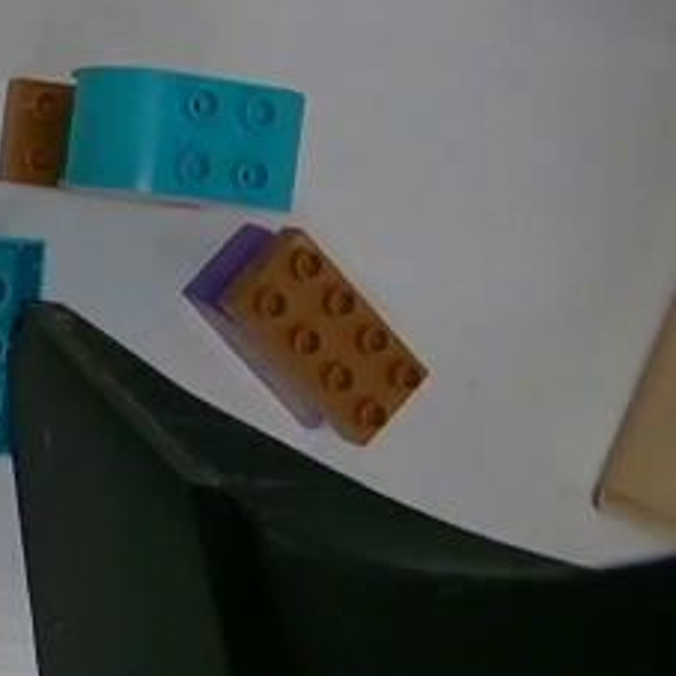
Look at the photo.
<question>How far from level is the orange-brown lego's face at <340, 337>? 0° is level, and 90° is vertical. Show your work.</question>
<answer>Normal (right, down, forward): [0.60, 0.13, -0.79]
Up: [0.60, 0.13, -0.79]
Result: 0°.</answer>
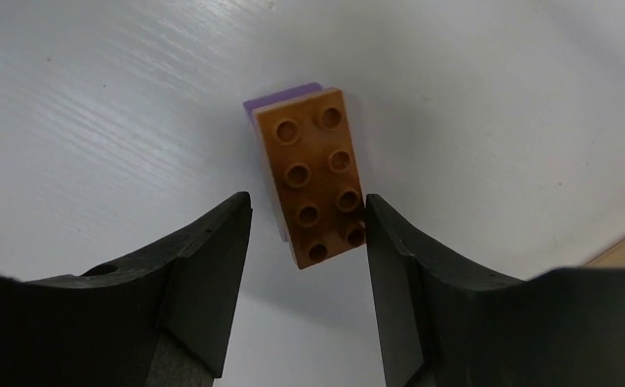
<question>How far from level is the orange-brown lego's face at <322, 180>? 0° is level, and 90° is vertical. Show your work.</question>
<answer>Normal (right, down, forward): [0.23, 0.36, -0.90]
Up: [0.07, 0.42, -0.90]
Result: 10°.</answer>
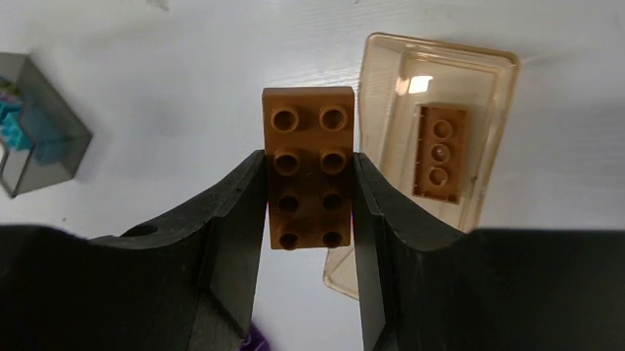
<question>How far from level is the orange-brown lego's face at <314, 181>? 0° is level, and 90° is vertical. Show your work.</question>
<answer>Normal (right, down, forward): [0.03, 0.41, -0.91]
Up: [-0.45, 0.23, -0.86]
Result: 30°.</answer>
